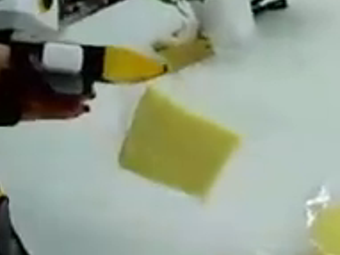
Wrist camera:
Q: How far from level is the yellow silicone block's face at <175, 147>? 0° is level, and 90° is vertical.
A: 63 deg
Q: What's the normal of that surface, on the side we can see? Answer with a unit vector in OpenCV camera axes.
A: (-0.12, 0.07, -0.99)
